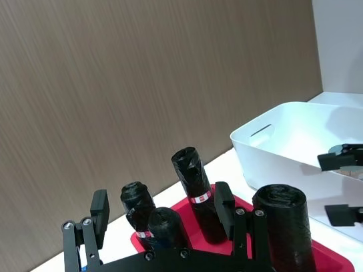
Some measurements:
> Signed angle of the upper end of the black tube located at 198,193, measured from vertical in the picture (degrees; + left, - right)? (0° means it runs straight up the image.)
19
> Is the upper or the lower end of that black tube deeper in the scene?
lower
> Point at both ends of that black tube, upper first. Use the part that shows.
182,148 and 216,243
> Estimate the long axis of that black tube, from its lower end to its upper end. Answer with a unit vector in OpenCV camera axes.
[-0.31, -0.91, -0.28]
